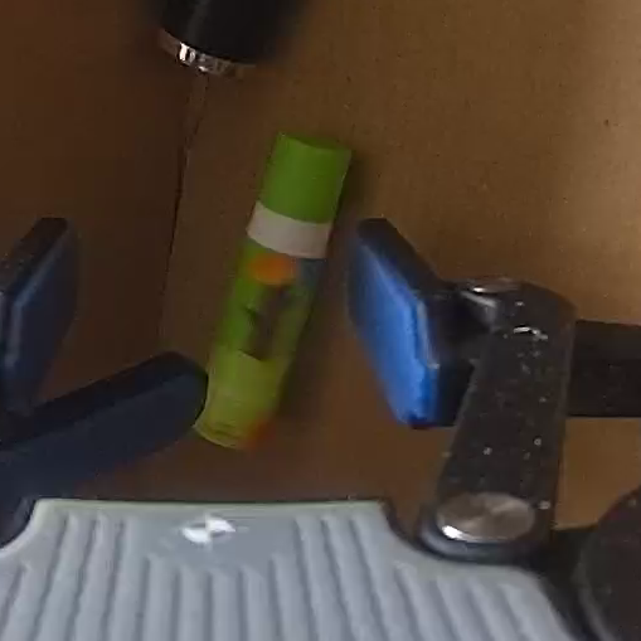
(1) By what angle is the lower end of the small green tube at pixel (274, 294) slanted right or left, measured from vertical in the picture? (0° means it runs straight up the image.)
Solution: Left by 15 degrees.
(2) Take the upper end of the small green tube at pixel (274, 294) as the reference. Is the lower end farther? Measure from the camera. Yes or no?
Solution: Yes.
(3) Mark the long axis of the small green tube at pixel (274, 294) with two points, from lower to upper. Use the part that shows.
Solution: (231, 449) and (315, 138)
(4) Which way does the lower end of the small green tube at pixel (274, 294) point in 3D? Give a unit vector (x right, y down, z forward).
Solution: (-0.25, 0.92, 0.32)
